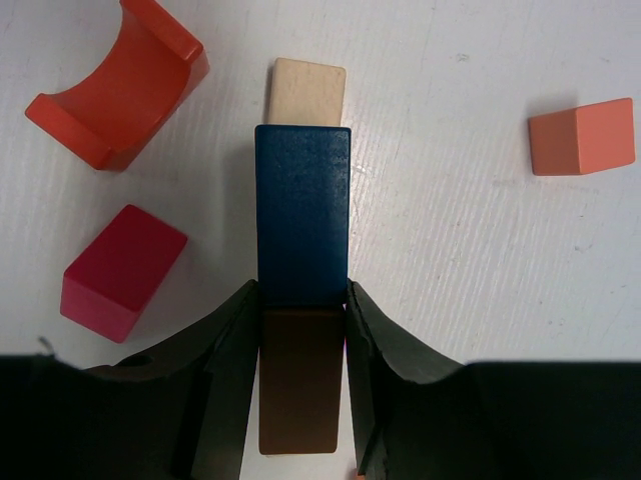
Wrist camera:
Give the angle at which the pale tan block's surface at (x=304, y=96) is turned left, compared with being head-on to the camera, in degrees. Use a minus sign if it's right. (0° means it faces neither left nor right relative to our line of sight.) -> -8
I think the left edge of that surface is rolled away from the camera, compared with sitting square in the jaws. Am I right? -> no
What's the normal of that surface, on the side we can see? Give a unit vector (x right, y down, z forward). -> [0.17, 0.14, -0.98]
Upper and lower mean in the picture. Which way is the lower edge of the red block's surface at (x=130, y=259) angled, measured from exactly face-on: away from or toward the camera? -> toward
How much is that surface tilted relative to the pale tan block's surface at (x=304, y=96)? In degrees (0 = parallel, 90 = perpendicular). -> 45 degrees
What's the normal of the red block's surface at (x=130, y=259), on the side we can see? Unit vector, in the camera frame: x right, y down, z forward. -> [0.51, -0.50, -0.71]
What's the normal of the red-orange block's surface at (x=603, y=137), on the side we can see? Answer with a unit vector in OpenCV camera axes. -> [0.16, 0.14, -0.98]
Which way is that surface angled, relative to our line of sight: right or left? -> right
